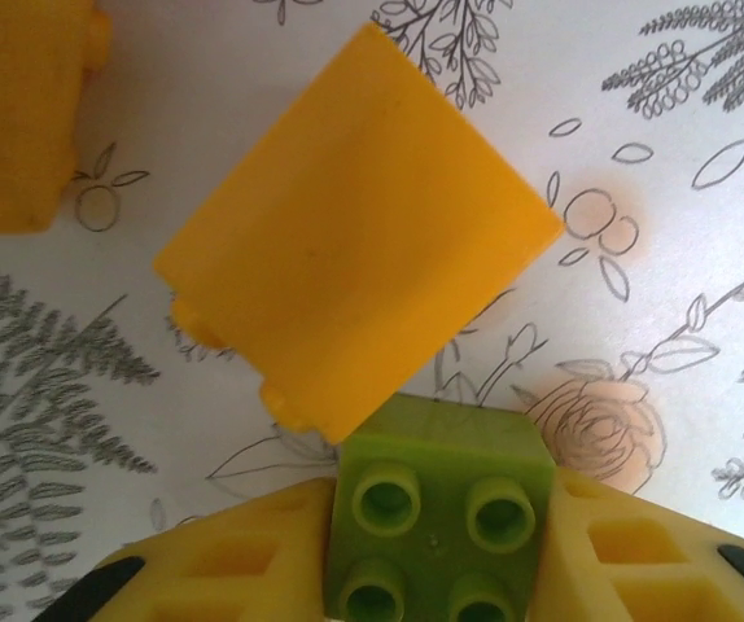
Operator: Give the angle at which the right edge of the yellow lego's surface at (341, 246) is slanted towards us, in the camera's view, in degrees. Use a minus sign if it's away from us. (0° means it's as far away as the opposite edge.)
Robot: 11
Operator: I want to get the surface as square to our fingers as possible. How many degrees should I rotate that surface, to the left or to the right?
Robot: Turn it 2° to the right.
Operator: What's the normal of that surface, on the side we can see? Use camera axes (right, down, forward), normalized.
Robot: [-0.14, 0.18, -0.97]
